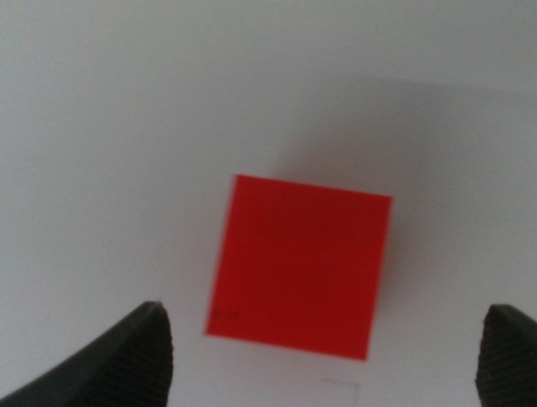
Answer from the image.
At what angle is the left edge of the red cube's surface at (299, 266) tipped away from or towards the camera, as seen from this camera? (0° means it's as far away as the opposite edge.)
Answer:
3° away from the camera.
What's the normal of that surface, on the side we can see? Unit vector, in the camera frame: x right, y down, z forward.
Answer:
[-0.11, -0.13, -0.99]
